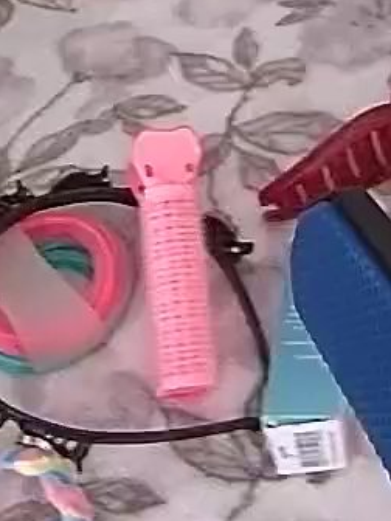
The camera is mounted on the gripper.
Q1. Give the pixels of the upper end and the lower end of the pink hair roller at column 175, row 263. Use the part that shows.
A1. column 158, row 127 and column 187, row 399

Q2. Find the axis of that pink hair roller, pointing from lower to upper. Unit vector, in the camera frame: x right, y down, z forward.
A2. [-0.13, -0.94, 0.31]

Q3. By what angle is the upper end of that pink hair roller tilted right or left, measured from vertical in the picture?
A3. left by 6°

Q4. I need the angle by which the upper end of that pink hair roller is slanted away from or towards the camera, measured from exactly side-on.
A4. away by 19°

